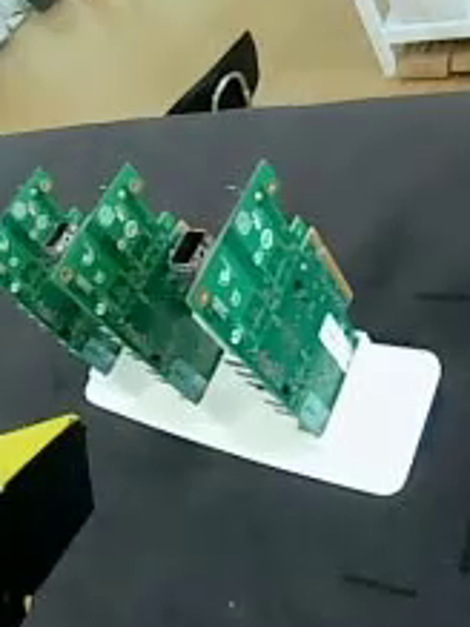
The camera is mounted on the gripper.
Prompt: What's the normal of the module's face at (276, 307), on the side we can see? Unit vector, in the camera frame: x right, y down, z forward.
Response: (0.79, 0.12, -0.61)

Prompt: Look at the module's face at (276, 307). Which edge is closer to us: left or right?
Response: Left.

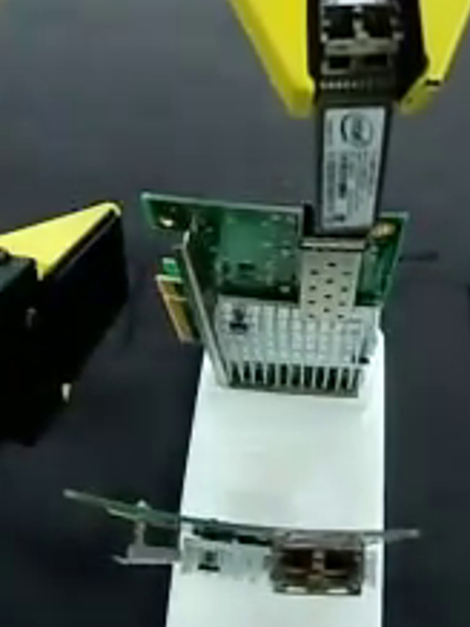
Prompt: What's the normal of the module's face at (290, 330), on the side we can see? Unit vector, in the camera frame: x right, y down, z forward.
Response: (-0.11, 0.91, -0.40)

